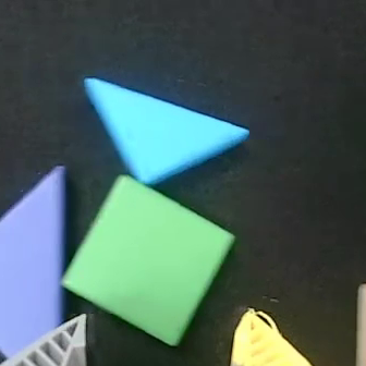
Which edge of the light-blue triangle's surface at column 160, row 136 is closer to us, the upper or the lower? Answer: The lower edge
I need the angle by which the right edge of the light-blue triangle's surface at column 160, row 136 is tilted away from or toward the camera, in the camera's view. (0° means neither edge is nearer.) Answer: 6 deg away from the camera
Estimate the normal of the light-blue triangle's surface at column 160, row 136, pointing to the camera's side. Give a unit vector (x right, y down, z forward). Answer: x=0.15, y=-0.21, z=-0.97
